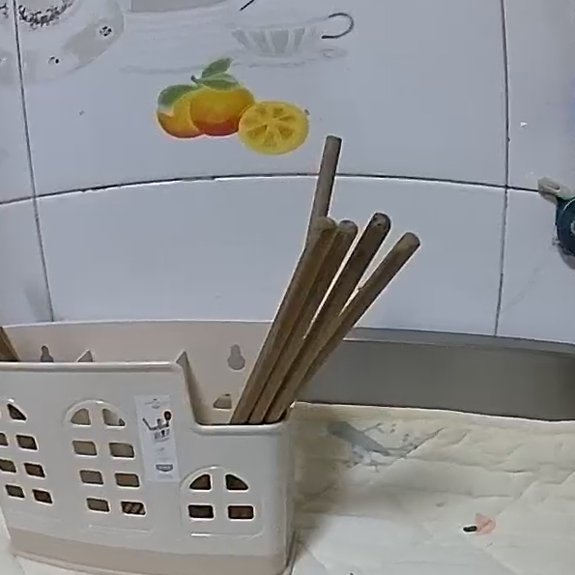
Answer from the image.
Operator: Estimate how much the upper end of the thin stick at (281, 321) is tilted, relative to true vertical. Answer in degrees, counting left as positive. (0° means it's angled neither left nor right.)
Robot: -19
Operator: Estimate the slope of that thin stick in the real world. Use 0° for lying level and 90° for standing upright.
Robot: 55°
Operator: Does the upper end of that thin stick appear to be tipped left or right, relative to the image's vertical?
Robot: Right
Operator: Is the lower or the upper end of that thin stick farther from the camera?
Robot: Lower
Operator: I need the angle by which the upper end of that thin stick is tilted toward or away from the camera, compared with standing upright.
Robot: 31° toward
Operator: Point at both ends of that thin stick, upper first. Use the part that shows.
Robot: (327, 217) and (236, 425)
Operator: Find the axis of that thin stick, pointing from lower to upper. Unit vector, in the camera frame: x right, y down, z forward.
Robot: (0.29, -0.68, -0.67)
